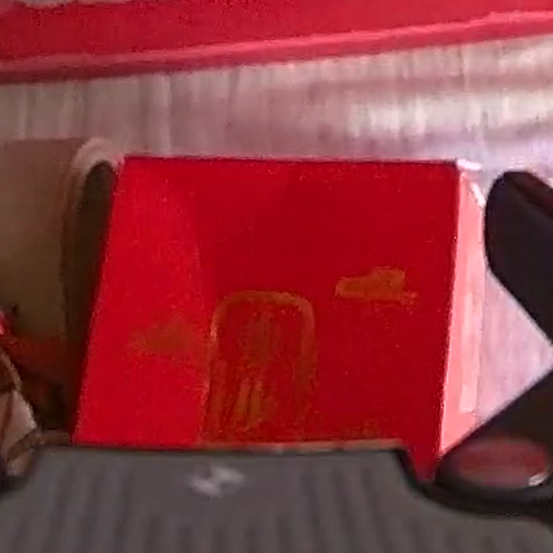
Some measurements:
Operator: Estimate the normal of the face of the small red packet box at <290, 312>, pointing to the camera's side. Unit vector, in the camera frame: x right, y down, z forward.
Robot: [-0.29, -0.14, -0.95]
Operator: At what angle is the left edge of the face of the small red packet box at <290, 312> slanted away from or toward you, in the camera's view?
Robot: 16° away from me
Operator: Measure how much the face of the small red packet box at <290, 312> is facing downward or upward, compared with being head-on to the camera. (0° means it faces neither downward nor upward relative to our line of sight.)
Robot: 6° upward
